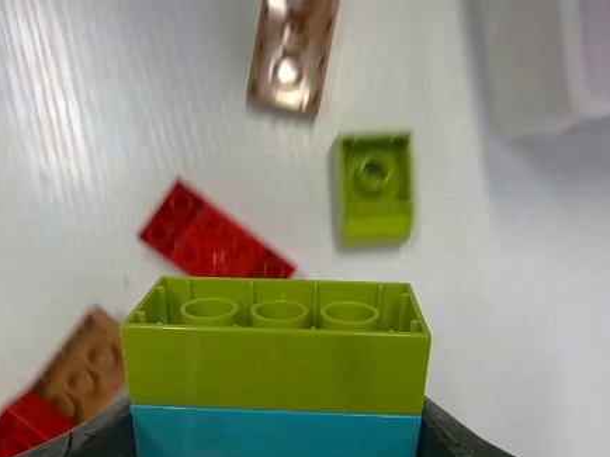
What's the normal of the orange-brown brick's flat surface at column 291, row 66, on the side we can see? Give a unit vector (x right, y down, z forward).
(0.02, 0.02, -1.00)

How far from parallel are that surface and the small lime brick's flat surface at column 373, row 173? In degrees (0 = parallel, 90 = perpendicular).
1 degree

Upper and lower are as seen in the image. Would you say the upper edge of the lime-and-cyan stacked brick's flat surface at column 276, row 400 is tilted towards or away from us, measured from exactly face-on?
towards

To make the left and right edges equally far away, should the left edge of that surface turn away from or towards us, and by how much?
turn it 5 degrees towards us

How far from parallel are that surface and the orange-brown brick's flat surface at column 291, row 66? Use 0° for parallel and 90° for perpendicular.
12 degrees

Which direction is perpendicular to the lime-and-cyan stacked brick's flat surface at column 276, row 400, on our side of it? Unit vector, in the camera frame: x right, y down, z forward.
(-0.03, 0.21, -0.98)

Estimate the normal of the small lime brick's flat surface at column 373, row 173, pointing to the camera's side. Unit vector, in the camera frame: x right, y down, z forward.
(0.04, 0.01, -1.00)

